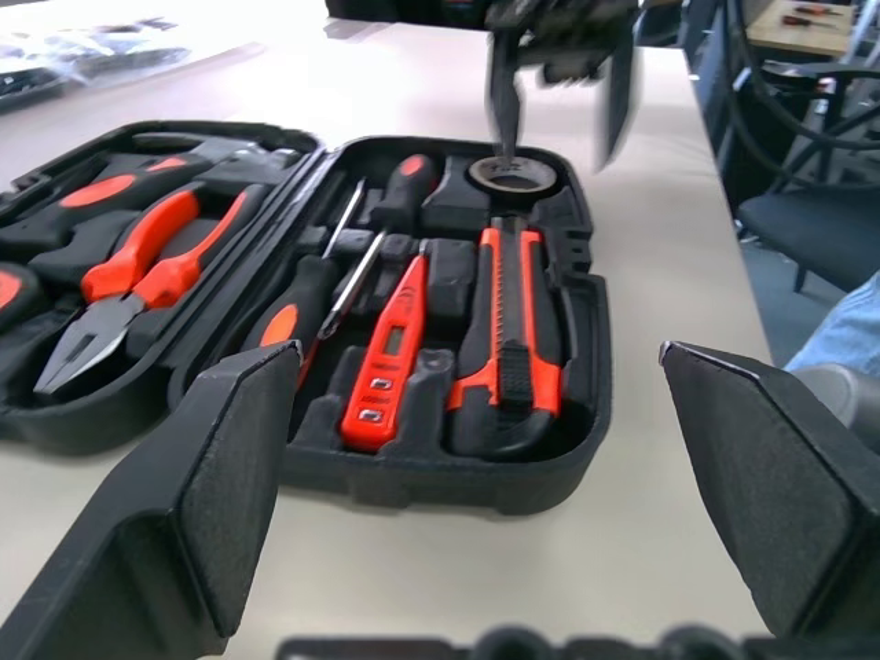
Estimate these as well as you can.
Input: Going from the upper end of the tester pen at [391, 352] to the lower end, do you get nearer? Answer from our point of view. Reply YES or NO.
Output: YES
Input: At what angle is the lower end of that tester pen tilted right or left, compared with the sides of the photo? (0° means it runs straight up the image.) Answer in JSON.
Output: {"direction": "left", "degrees": 19}
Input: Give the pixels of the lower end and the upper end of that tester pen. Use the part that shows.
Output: [358, 450] and [424, 256]
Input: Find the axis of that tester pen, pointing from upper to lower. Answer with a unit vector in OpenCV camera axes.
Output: (-0.15, 0.62, -0.77)
